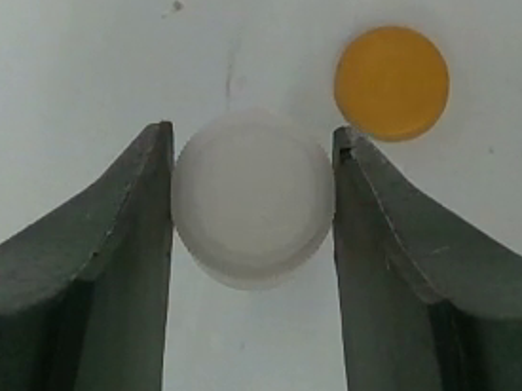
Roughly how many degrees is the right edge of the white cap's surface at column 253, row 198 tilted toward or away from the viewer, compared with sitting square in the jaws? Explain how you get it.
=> Normal (right, down, forward): [0.04, -0.24, -0.97]
Line between the fingertips: [1.00, -0.01, -0.01]
Result: Away from the viewer by 3°.
